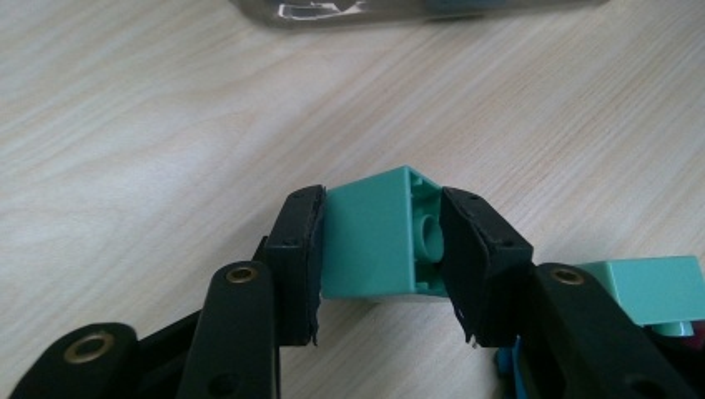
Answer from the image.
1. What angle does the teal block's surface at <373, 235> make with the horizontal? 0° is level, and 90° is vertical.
43°
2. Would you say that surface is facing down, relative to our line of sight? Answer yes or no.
No
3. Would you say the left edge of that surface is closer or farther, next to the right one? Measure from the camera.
Farther
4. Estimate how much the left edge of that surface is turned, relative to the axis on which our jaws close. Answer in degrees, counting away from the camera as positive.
36
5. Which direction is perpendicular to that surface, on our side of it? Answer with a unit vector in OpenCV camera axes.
(-0.59, -0.29, -0.75)
